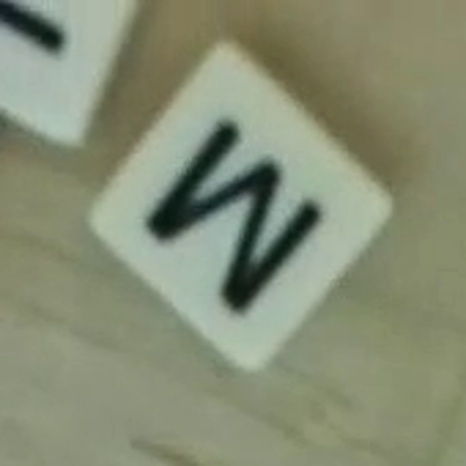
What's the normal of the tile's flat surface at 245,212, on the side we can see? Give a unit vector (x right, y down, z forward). (-0.22, 0.11, -0.97)
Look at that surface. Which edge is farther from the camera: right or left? Left.
